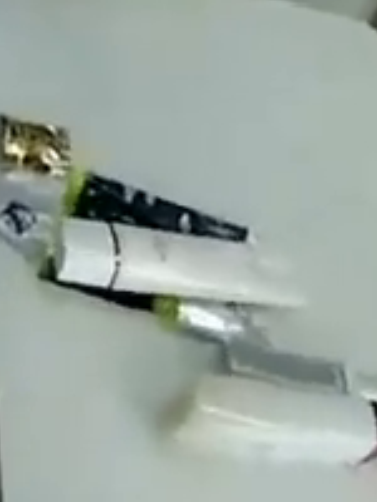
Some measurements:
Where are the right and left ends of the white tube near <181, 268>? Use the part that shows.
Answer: <305, 284> and <58, 247>
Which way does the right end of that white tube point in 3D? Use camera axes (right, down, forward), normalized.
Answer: [0.85, 0.14, 0.51]
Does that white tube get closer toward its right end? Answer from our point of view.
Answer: no
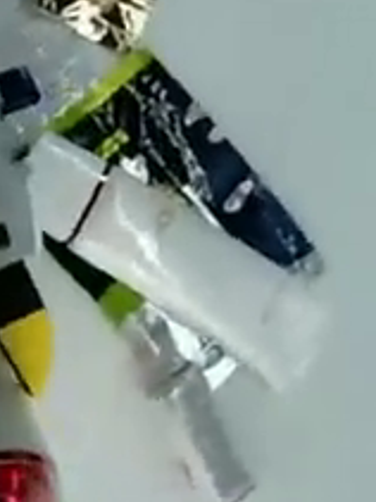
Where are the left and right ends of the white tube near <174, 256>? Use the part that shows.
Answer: <25, 163> and <316, 358>
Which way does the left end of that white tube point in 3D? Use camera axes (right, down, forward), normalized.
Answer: [-0.75, -0.50, -0.44]
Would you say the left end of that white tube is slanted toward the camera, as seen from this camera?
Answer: yes
